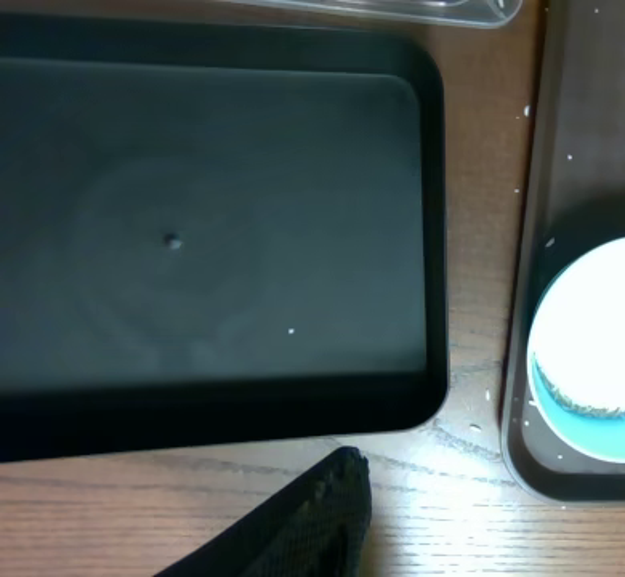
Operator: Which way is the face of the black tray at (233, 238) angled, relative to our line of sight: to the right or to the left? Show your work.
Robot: Normal (right, down, forward): (-0.18, 0.17, -0.97)
Result: Left
